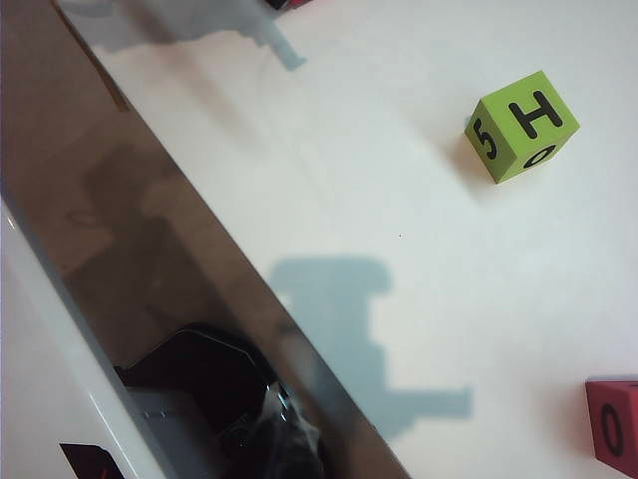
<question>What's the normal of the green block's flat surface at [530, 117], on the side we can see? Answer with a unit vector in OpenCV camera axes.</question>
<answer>(-0.08, -0.23, -0.97)</answer>
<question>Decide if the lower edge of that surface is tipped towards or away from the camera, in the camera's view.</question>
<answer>Towards</answer>
